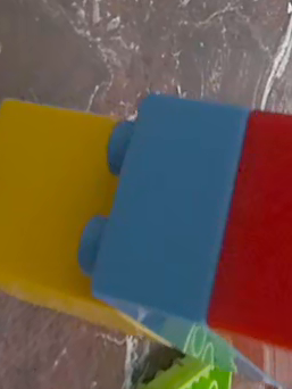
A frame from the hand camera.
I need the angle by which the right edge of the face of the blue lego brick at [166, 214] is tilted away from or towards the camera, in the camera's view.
towards the camera by 22°
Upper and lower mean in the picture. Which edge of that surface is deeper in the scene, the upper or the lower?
the upper edge
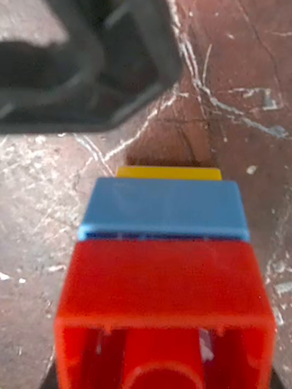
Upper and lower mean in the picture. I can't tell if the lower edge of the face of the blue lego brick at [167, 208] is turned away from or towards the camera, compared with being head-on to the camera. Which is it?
towards the camera
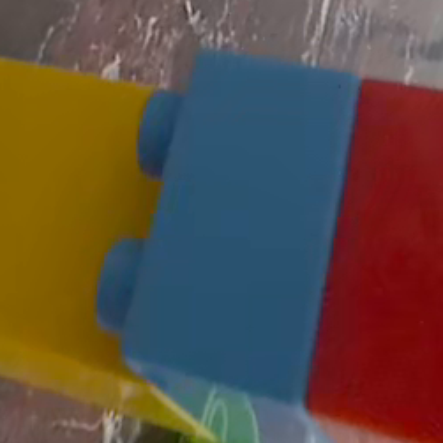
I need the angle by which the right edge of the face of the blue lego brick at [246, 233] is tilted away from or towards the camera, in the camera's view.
towards the camera by 12°
